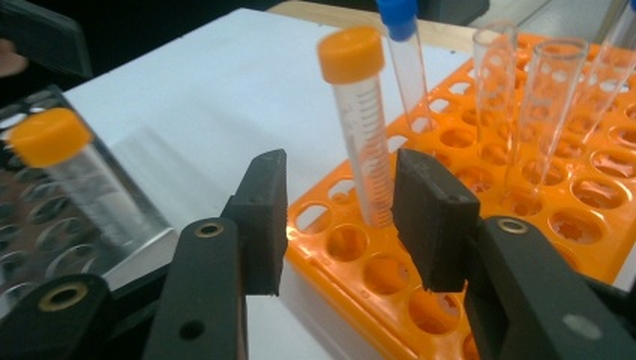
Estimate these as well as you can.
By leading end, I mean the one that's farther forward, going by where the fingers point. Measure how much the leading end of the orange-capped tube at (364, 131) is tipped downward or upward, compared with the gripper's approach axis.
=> 64° down
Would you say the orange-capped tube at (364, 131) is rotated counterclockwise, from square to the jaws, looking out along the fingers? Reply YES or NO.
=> YES
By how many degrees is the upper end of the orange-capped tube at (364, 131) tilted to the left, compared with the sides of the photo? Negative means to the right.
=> 10
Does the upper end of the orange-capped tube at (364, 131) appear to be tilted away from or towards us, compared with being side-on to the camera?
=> towards
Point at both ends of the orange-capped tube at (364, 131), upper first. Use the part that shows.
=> (345, 29) and (381, 227)
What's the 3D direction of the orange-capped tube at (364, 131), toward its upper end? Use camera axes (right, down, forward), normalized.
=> [-0.24, -0.70, -0.67]
